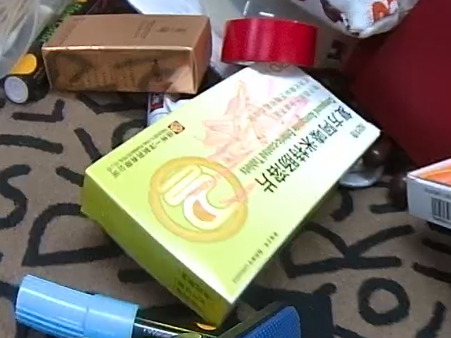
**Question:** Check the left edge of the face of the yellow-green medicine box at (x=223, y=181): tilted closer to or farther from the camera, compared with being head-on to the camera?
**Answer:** Closer to the camera

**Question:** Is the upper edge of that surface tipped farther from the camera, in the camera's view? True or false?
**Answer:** True

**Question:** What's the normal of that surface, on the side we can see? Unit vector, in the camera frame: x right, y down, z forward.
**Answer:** (0.26, -0.63, -0.73)

